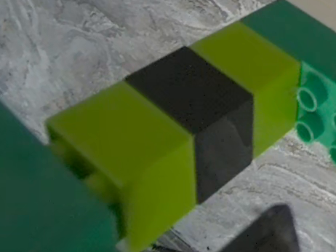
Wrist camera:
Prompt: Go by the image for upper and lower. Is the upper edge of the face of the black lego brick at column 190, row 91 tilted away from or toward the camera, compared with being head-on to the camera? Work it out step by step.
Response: Normal (right, down, forward): [-0.11, -0.63, -0.77]
Result: away from the camera

